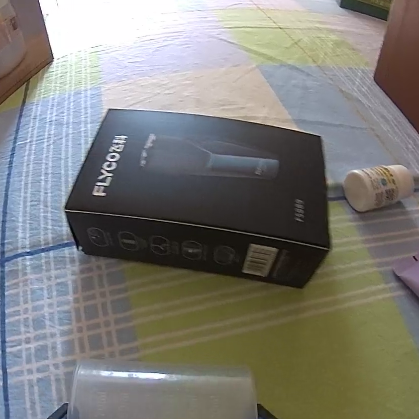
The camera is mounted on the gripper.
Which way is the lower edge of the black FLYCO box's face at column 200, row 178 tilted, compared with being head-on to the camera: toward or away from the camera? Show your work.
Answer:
Normal (right, down, forward): (0.05, -0.60, -0.80)
Result: toward
